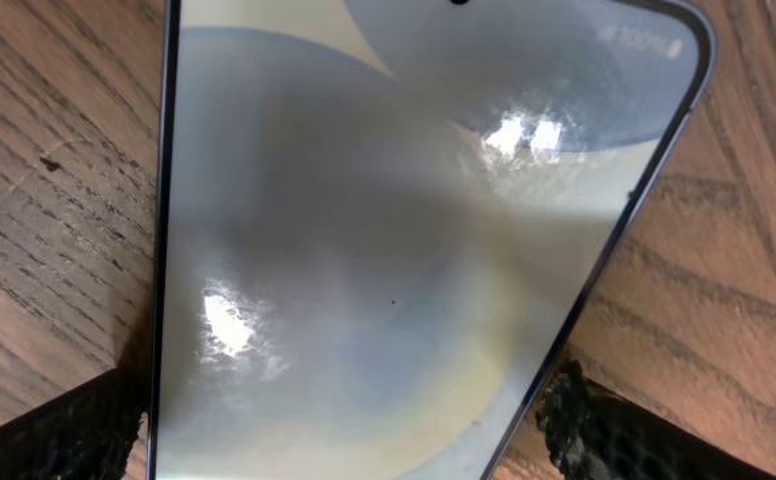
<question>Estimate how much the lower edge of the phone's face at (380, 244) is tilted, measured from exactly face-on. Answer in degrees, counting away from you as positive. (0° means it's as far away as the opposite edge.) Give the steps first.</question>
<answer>Normal (right, down, forward): x=0.08, y=0.40, z=-0.91
Result: 24</answer>
